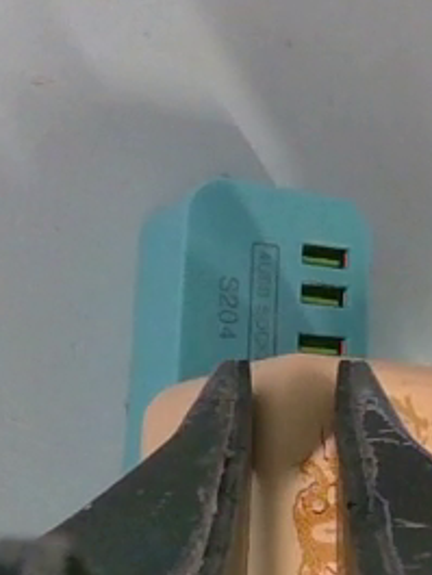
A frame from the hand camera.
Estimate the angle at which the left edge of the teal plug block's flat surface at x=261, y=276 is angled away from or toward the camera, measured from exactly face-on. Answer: 26° toward the camera
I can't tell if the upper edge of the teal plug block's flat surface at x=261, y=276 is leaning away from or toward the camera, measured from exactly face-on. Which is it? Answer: away from the camera
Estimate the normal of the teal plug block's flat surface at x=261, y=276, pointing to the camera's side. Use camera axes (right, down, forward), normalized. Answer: (0.38, -0.14, -0.91)
